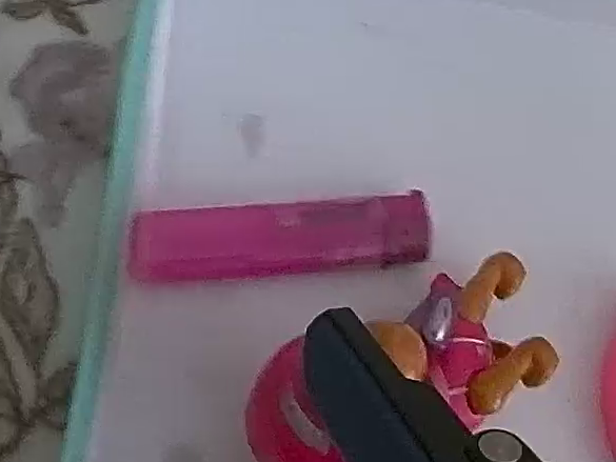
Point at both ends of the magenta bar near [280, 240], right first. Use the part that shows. [430, 223] and [128, 252]
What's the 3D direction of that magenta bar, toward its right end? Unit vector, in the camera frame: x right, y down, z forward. [0.98, -0.09, 0.20]
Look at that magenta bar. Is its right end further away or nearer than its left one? Further away.
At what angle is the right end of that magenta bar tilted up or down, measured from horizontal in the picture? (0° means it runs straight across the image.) Up by 6 deg.
